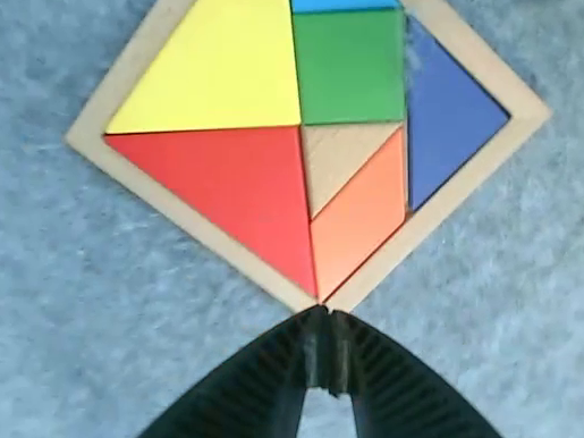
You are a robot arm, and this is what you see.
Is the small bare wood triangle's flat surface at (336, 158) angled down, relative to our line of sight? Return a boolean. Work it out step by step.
Normal (right, down, forward): [-0.10, 0.39, -0.91]
Result: True

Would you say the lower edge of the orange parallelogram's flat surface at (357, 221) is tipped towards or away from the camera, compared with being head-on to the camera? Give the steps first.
Normal (right, down, forward): [-0.09, 0.39, -0.91]
Result: Away.

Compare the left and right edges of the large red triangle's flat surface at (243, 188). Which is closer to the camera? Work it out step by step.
Normal (right, down, forward): [-0.12, 0.39, -0.91]
Result: Right.

